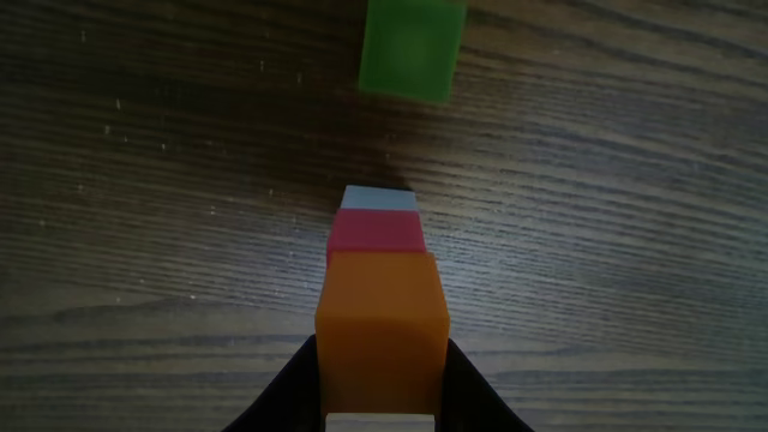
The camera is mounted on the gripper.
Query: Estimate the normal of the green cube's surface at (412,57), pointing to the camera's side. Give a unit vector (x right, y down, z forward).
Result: x=-0.04, y=0.39, z=-0.92
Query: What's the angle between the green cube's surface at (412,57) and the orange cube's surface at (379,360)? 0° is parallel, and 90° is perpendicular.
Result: 7°
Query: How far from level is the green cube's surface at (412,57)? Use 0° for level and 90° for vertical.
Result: 3°
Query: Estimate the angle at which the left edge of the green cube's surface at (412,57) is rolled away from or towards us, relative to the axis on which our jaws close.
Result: 0°
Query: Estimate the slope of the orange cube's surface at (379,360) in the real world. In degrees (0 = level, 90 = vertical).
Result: 6°
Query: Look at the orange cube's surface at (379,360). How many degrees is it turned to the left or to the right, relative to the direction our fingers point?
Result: right by 1°
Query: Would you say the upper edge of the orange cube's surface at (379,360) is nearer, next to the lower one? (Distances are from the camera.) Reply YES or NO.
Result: YES
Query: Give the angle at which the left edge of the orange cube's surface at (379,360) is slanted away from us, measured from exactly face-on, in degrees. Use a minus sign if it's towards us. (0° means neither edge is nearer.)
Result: 3
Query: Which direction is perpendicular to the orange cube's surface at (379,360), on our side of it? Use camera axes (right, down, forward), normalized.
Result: x=-0.03, y=0.27, z=-0.96
